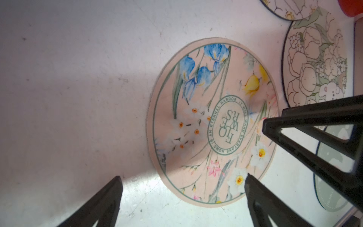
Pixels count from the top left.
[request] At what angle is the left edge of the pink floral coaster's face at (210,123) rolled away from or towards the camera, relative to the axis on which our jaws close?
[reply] 20° towards
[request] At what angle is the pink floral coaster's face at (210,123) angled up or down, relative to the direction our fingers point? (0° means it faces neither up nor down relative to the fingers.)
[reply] 24° up
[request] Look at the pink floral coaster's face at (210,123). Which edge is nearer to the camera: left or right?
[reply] left
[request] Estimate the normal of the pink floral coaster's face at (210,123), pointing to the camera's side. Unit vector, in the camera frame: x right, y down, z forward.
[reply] (0.34, 0.05, -0.94)
